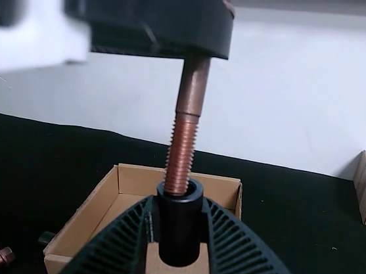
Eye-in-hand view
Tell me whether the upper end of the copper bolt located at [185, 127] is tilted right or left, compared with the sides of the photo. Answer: Right.
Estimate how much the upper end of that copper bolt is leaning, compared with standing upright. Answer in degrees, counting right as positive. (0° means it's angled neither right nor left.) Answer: 7
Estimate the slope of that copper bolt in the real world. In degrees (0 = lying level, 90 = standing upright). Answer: 73 deg.
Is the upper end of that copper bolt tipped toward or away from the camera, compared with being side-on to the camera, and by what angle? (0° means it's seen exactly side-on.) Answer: 5 deg toward.
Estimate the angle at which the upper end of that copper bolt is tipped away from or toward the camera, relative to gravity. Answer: 15 deg away.
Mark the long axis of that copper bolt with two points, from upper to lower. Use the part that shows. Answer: [197, 55] and [174, 195]
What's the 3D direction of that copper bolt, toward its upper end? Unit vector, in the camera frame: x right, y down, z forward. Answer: x=0.16, y=-0.98, z=-0.12
